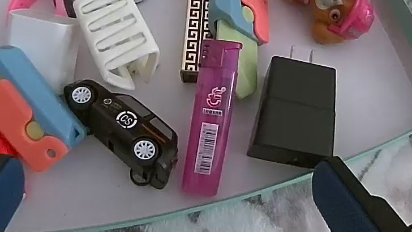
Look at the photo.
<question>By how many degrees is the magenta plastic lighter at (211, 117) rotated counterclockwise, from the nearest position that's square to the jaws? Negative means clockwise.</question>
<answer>-9</answer>
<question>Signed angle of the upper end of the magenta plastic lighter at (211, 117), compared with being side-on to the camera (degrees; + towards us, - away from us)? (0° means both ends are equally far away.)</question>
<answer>7</answer>
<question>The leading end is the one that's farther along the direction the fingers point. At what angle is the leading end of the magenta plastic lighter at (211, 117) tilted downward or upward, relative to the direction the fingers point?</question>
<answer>upward by 72°</answer>
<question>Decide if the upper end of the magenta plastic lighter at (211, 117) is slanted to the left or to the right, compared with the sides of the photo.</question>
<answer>to the right</answer>
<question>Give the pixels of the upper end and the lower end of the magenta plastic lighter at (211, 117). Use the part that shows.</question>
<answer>(223, 40) and (197, 194)</answer>
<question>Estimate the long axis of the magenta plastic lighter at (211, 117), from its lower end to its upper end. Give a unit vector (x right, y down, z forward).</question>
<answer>(0.16, -0.98, -0.11)</answer>
